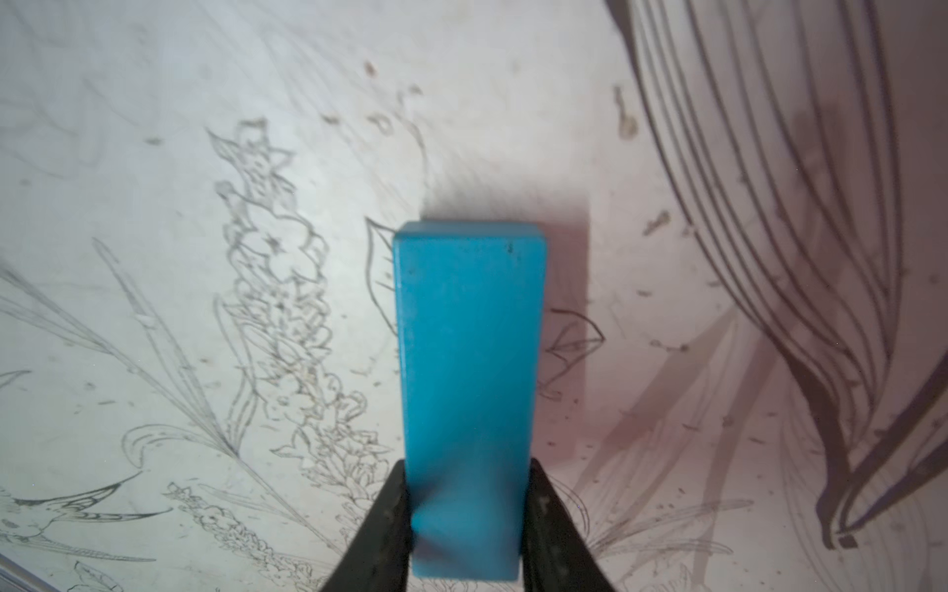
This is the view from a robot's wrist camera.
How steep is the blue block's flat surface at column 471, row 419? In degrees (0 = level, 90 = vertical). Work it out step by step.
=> Normal (right, down, forward): (0.00, 0.32, -0.95)
Up: (-0.06, 0.50, -0.86)
Result: 12°
